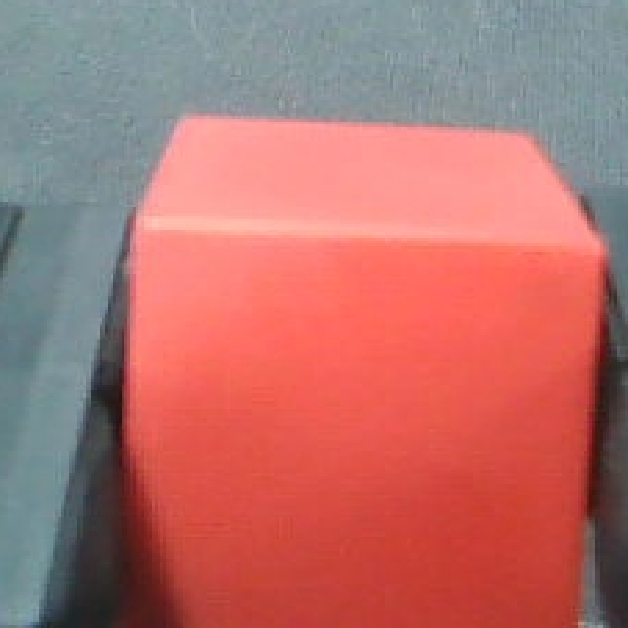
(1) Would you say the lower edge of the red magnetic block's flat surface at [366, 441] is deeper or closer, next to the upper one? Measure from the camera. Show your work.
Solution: Normal (right, down, forward): [0.00, 0.38, -0.93]
Result: deeper
